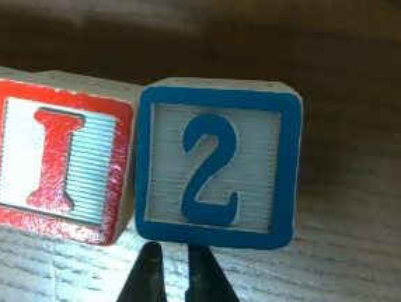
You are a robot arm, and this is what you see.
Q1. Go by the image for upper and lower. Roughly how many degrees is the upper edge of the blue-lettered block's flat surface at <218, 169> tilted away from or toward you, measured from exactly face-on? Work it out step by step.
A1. Normal (right, down, forward): (-0.06, 0.18, -0.98)
Result: 12 degrees toward me.

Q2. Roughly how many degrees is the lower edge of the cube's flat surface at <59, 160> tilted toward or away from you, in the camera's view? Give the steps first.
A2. Normal (right, down, forward): (-0.06, 0.19, -0.98)
Result: 13 degrees away from me.

